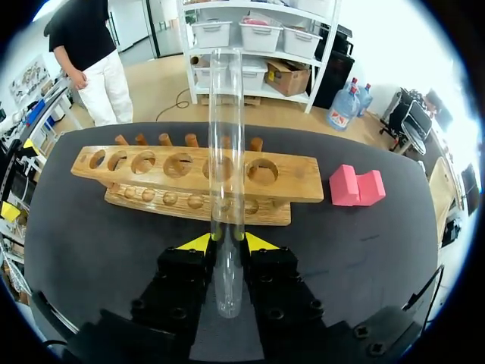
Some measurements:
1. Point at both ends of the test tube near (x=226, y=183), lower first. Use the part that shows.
(x=229, y=318) and (x=227, y=48)
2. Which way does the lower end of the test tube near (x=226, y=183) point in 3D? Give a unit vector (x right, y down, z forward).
(0.00, 1.00, 0.03)
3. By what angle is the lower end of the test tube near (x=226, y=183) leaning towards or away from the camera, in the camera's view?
away by 6°
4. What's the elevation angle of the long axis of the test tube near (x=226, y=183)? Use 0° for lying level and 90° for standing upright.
28°
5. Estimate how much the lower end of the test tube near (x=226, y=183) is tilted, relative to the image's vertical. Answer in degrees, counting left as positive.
0
